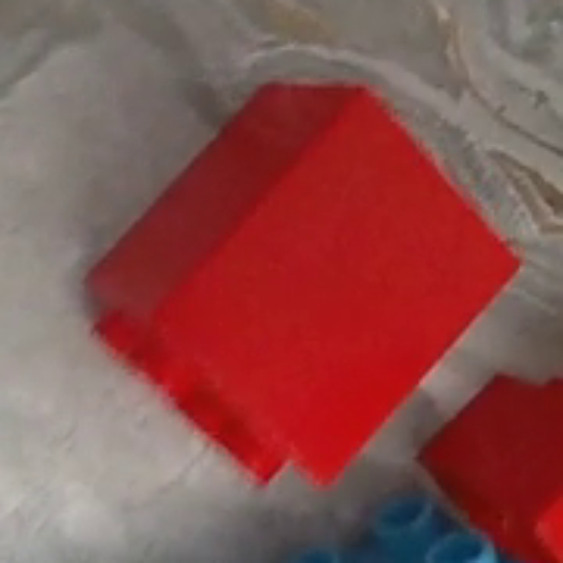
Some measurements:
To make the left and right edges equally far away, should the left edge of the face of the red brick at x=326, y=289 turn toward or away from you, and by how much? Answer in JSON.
{"turn": "away", "degrees": 24}
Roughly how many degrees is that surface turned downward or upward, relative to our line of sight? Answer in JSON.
{"direction": "down", "degrees": 10}
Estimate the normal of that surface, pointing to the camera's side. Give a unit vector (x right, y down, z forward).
x=0.37, y=0.16, z=-0.92
